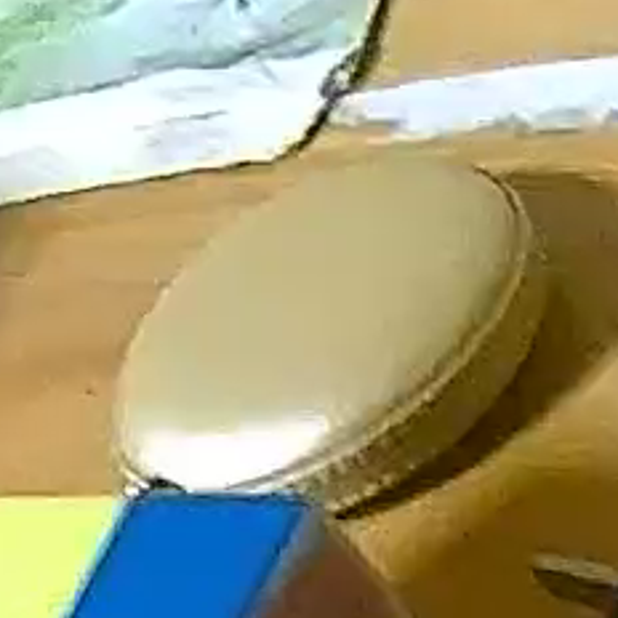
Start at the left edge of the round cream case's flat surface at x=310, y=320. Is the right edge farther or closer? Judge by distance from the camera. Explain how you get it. Normal (right, down, forward): (-0.48, -0.64, -0.60)
Result: closer
